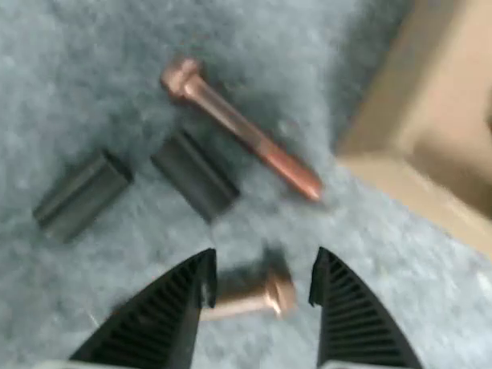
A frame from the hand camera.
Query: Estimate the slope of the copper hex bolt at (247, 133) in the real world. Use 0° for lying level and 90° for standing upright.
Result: 3°.
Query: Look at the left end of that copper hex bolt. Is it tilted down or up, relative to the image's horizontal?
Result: Up.
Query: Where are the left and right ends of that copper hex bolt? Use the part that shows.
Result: (167, 66) and (322, 195)
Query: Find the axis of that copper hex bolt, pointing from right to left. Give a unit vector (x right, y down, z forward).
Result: (-0.77, -0.63, -0.12)
